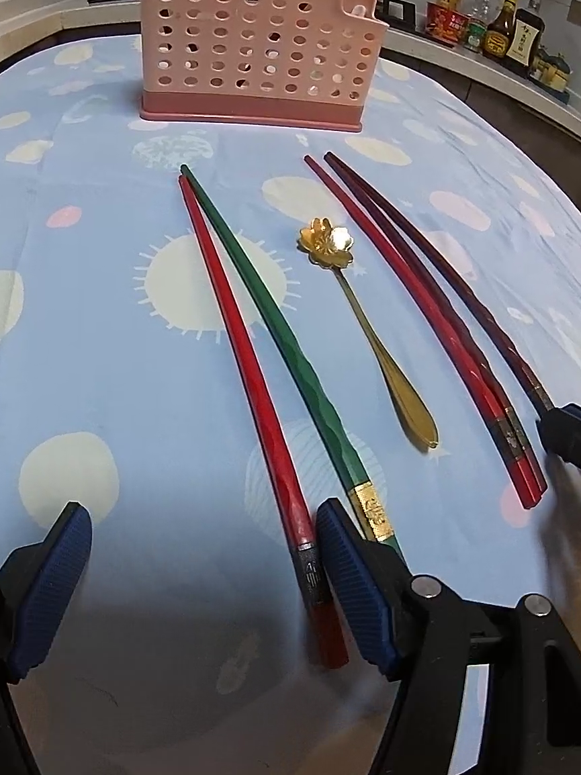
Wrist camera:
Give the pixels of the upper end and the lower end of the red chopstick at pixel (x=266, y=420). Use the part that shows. (x=180, y=176) and (x=336, y=668)
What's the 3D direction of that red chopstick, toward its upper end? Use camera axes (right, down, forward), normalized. x=-0.31, y=-0.84, z=0.44
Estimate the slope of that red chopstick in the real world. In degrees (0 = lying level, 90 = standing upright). 1 deg.
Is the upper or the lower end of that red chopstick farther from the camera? The upper end.
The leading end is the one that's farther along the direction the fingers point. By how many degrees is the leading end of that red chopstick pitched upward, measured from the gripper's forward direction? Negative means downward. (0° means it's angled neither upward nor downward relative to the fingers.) 45
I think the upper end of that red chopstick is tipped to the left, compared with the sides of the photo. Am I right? Yes.
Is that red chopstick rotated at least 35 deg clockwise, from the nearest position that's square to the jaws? No.
